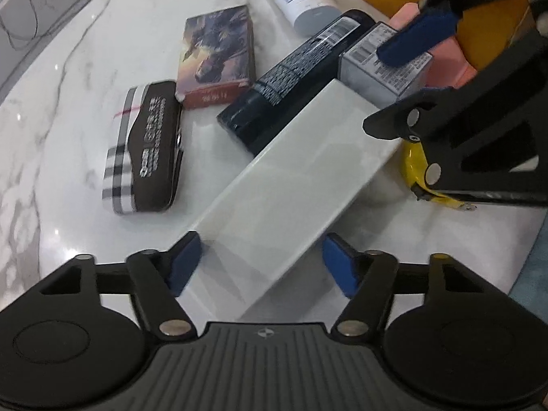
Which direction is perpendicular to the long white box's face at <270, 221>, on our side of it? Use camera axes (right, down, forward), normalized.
x=-0.13, y=-0.21, z=-0.97

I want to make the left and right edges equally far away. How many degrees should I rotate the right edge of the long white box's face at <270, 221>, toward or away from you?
turn it 8 degrees away from me

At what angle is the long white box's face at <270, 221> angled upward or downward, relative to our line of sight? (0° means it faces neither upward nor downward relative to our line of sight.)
9 degrees up

